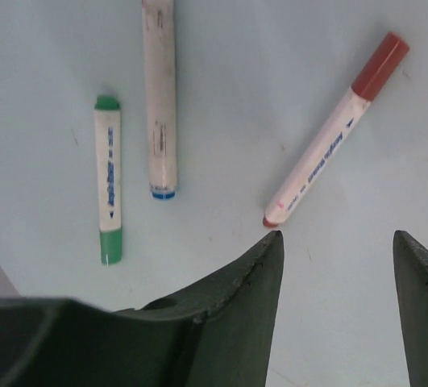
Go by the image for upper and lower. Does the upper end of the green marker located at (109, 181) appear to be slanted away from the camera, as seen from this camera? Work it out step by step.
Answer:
Ends: upper (106, 96); lower (112, 264)
Axis, lower to upper (right, down, forward): x=0.09, y=-0.88, z=-0.48
Result: Nope.
